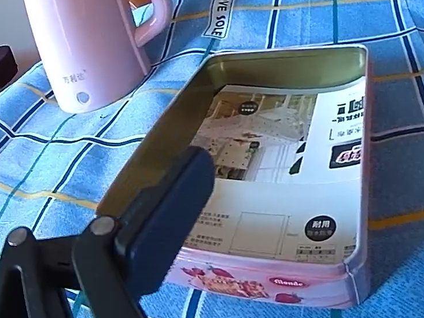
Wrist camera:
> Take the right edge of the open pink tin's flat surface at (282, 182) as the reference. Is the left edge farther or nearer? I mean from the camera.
Farther.
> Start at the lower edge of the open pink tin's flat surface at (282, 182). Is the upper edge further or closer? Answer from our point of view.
Further.
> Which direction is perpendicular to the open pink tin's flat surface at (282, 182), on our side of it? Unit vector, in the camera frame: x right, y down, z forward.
[-0.33, -0.71, -0.62]
